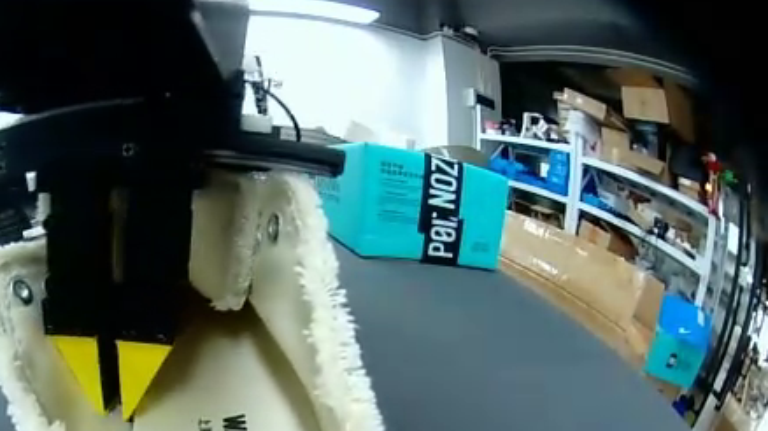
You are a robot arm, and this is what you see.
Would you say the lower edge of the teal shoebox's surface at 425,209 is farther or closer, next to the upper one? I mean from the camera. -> Farther.
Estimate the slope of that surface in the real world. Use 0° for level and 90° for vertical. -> 89°.
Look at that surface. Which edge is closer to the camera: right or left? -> The left edge.
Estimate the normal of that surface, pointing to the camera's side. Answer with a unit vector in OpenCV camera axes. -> x=0.41, y=0.16, z=-0.90
